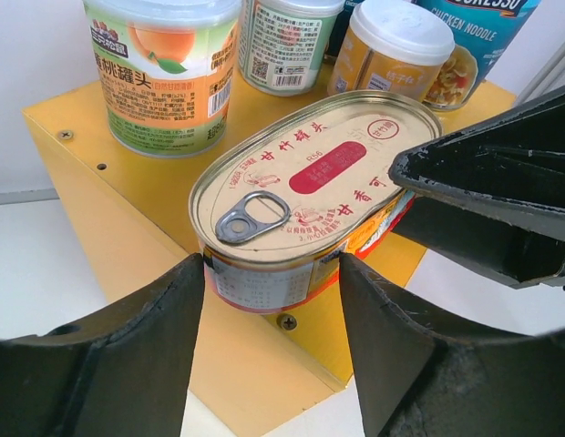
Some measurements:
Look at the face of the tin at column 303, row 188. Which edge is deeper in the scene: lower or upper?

upper

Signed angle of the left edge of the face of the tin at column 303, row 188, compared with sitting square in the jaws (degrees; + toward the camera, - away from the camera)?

6

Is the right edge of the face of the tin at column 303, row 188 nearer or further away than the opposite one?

further away

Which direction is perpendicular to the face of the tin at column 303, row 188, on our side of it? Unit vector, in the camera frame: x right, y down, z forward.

x=0.12, y=-0.62, z=-0.77

